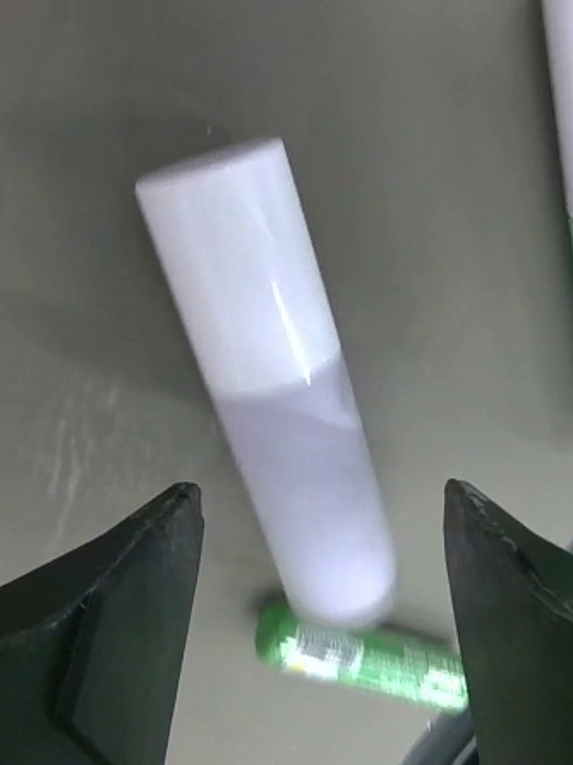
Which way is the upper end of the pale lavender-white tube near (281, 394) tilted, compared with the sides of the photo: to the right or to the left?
To the left

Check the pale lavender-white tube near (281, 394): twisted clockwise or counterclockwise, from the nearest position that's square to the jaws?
Counterclockwise

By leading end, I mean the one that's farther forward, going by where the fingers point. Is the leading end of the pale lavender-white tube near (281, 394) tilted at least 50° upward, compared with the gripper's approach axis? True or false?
True

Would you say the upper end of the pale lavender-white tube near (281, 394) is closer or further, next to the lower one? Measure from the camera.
Closer

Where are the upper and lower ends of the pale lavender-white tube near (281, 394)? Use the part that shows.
(205, 155) and (356, 627)

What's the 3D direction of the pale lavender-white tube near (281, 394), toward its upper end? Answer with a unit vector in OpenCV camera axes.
x=-0.27, y=-0.88, z=-0.40

